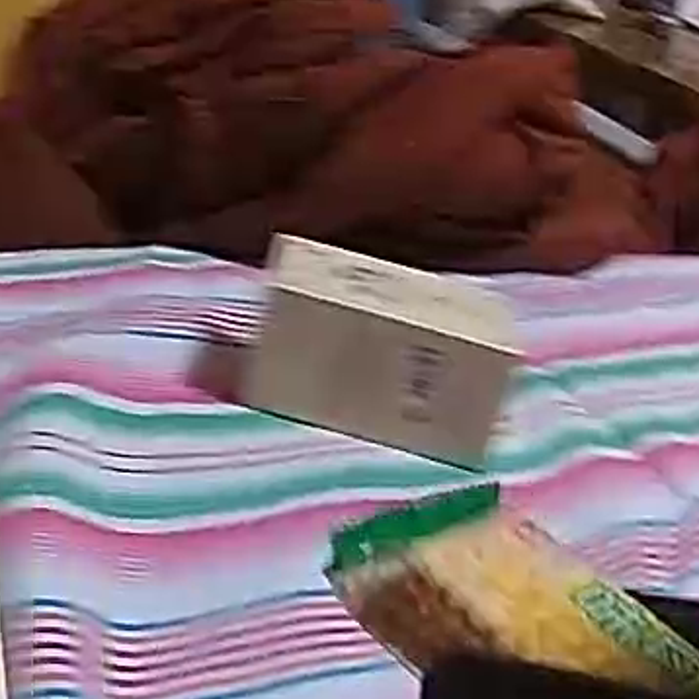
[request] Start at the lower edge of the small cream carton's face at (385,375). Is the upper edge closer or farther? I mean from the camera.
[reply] closer
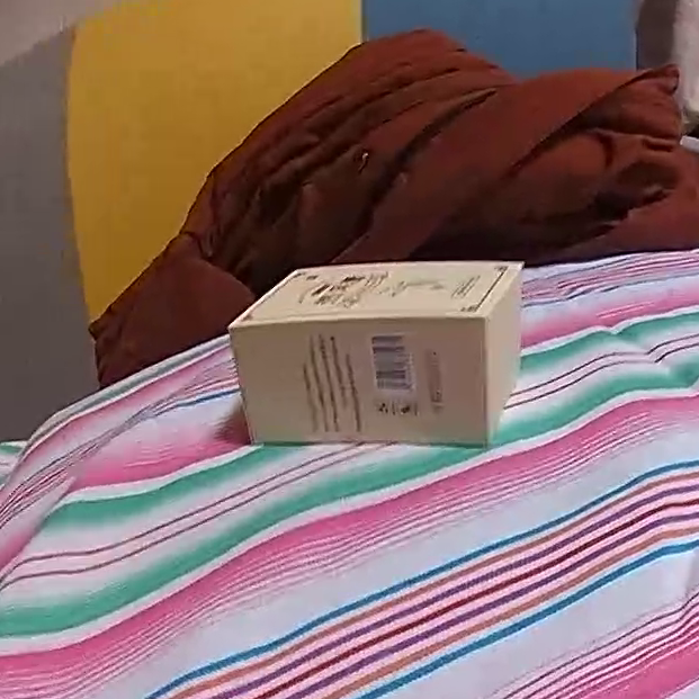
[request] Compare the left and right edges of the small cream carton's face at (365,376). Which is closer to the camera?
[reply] right
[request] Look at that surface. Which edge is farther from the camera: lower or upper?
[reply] lower
